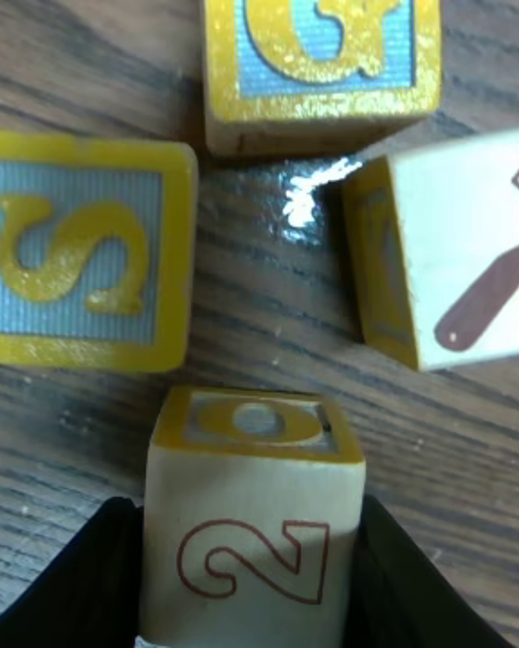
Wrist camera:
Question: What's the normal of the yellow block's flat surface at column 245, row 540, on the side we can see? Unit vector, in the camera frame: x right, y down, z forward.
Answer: (0.05, 0.09, -1.00)

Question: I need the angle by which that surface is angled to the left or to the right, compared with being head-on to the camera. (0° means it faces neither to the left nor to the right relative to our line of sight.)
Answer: 1 degree right

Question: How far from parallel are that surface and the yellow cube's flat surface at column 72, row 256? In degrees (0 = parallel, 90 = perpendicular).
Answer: 4 degrees

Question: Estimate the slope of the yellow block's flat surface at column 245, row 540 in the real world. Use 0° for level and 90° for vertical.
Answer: 4 degrees

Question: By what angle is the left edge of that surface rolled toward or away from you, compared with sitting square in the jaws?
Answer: 1 degree away

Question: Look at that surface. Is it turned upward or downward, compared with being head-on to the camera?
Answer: down

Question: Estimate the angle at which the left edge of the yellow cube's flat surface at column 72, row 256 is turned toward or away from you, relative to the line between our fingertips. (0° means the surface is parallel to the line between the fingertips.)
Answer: 2 degrees toward

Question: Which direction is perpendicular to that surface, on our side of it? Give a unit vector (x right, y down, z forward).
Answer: (0.10, 0.15, -0.98)

